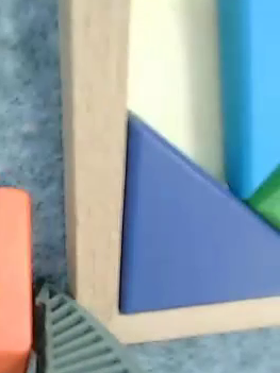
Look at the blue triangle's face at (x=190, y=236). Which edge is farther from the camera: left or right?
the right edge
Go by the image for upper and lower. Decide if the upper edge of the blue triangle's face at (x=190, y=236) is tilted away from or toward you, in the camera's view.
toward me
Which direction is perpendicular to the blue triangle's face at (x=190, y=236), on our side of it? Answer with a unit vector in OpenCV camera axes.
(0.33, 0.45, -0.83)
